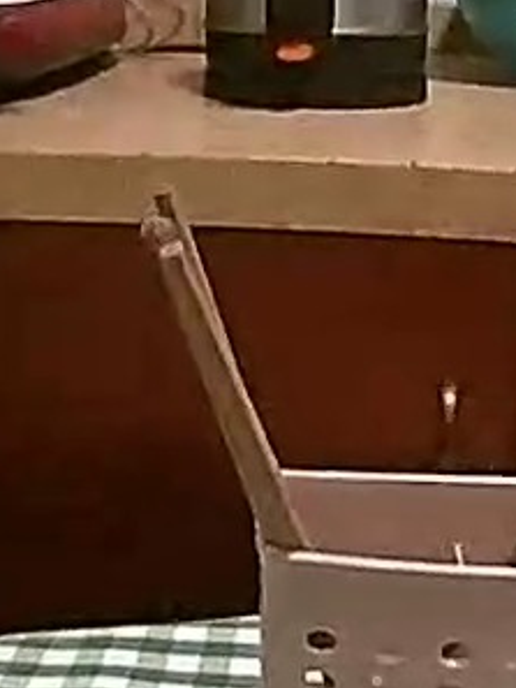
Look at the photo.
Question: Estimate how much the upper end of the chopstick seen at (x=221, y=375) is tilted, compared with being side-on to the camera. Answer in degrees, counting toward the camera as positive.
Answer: 34

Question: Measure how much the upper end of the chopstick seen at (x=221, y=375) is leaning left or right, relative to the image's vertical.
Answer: 21° left

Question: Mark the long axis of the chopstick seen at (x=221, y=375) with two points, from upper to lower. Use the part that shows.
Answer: (x=153, y=196) and (x=289, y=554)

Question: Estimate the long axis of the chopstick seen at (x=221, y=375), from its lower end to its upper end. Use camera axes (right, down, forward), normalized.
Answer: x=-0.28, y=-0.79, z=-0.54

